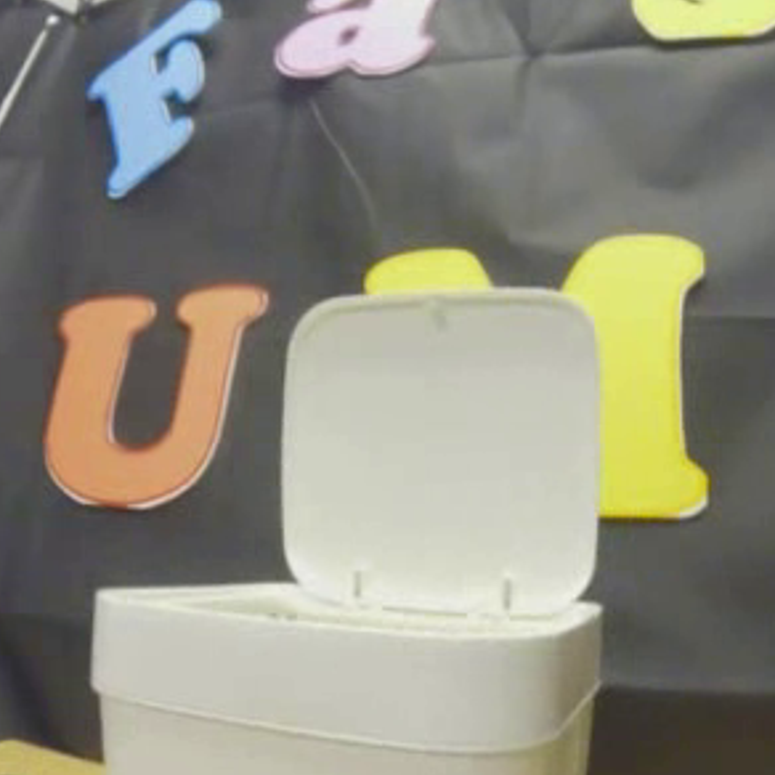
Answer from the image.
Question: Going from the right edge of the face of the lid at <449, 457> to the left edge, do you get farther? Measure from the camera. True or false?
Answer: true

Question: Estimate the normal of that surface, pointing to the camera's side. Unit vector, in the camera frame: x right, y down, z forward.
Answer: [-0.37, -0.17, -0.91]

